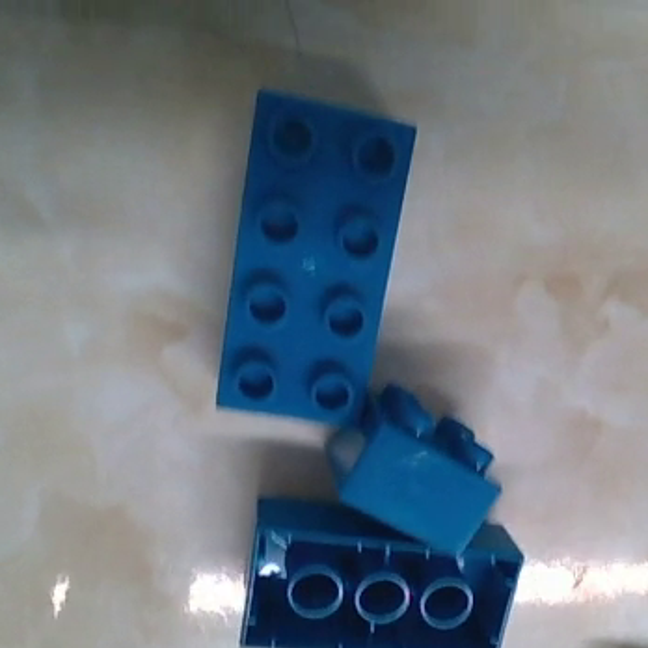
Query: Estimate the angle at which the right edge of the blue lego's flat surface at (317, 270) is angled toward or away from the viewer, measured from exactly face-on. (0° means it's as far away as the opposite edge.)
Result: 4 degrees away from the viewer
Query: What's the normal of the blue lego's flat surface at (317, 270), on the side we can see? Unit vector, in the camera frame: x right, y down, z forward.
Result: [0.07, 0.15, -0.99]
